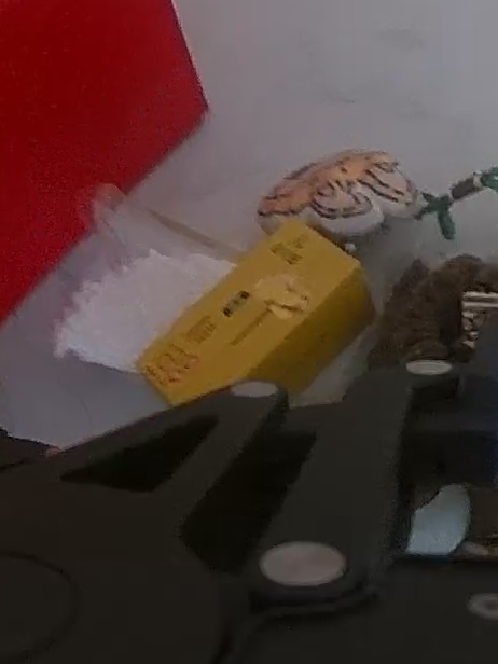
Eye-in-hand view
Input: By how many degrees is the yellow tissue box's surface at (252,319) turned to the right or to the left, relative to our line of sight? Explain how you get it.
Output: Normal (right, down, forward): x=-0.26, y=-0.49, z=-0.83
Result: Left by 17°
